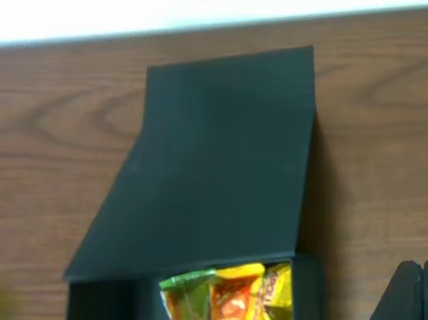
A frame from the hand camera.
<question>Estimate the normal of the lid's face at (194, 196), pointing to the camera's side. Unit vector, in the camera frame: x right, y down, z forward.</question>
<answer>[-0.41, -0.64, -0.65]</answer>
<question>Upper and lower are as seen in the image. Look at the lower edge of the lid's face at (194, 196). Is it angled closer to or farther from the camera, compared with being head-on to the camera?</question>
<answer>Closer</answer>
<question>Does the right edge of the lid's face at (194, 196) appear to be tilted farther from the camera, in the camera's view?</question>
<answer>Nope</answer>
